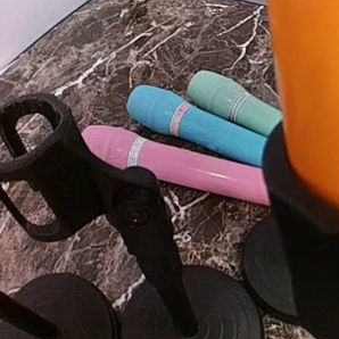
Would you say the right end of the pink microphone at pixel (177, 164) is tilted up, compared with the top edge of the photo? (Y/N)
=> N
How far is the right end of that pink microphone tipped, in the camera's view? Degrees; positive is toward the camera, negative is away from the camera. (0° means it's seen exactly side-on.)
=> 14
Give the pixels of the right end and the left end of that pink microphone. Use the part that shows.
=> (272, 191) and (81, 137)
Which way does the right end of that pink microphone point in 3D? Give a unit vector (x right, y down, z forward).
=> [0.94, 0.26, -0.24]
